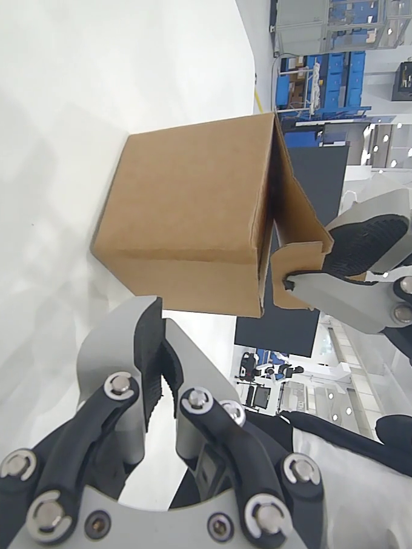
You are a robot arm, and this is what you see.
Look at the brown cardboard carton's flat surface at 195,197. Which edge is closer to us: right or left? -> right
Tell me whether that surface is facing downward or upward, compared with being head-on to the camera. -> up
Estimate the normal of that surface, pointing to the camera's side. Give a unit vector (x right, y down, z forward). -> x=-0.18, y=-0.47, z=-0.87
